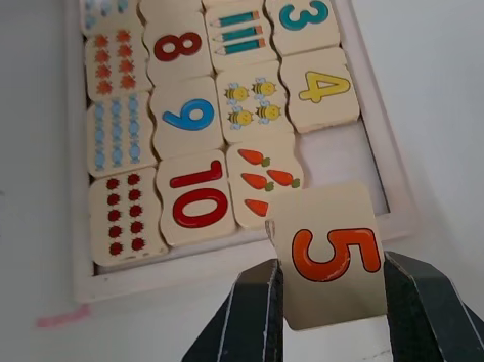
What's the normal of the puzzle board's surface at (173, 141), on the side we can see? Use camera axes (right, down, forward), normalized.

[-0.18, -0.40, -0.90]

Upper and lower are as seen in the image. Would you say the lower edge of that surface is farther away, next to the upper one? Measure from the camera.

No

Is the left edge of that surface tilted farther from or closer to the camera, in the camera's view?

Farther

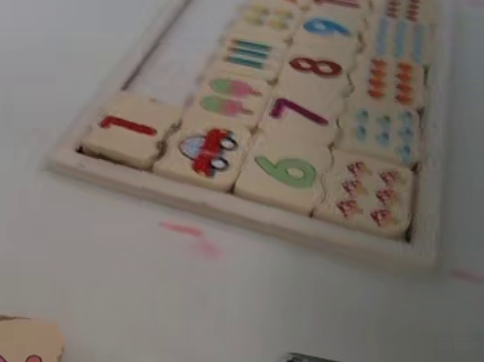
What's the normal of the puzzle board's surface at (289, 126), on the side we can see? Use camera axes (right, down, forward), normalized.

[0.22, -0.76, -0.61]

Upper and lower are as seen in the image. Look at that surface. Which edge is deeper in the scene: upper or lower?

Upper

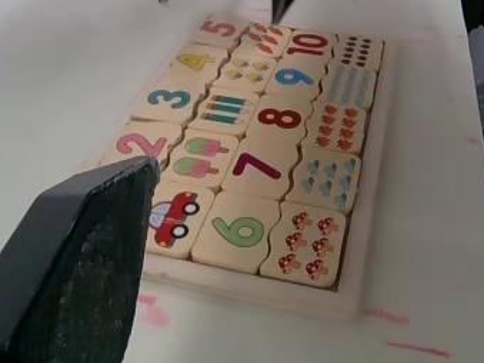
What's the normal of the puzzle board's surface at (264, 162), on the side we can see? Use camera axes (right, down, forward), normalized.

[-0.02, -0.71, -0.70]

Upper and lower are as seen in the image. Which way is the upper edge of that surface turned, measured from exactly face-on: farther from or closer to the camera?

Farther

